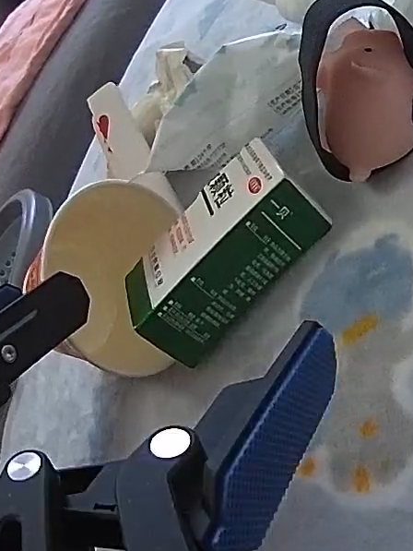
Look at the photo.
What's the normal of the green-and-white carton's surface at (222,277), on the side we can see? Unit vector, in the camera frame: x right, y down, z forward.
[0.21, 0.56, -0.80]
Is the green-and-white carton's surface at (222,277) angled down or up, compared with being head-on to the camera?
down
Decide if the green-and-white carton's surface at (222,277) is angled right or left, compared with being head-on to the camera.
right
